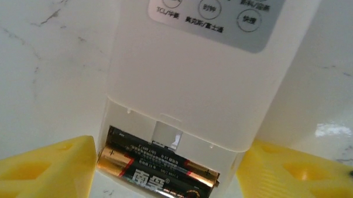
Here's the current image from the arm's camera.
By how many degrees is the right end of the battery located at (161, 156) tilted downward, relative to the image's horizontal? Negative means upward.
23
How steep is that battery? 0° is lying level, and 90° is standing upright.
0 degrees
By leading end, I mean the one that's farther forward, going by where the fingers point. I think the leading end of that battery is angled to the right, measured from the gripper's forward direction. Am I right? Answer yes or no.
no
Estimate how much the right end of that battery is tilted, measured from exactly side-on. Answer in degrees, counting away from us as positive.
-4
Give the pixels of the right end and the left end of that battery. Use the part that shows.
(218, 180) and (107, 133)
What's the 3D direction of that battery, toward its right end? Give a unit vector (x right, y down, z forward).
x=0.94, y=0.33, z=-0.09
